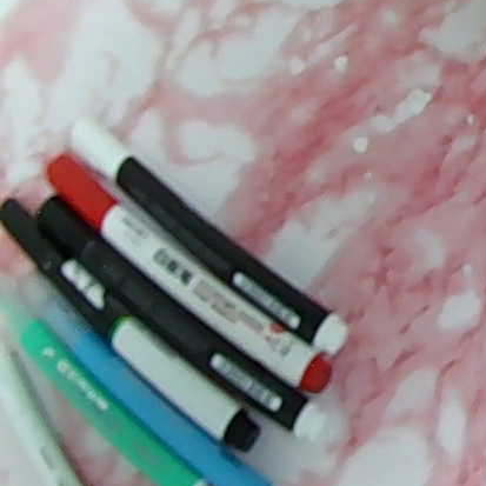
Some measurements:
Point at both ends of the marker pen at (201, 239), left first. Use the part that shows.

(75, 122) and (341, 346)

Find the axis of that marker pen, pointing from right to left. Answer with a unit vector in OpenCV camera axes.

[-0.76, -0.53, 0.37]

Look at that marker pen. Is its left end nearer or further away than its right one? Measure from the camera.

Further away

